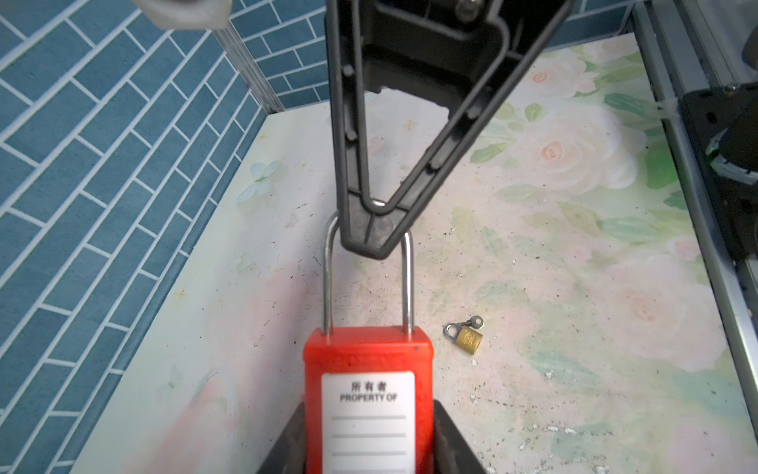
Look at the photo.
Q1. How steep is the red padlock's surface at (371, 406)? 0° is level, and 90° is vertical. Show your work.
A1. Normal (right, down, forward): x=0.05, y=-0.11, z=-0.99
Up: x=-0.31, y=-0.54, z=-0.78
Result: 35 degrees

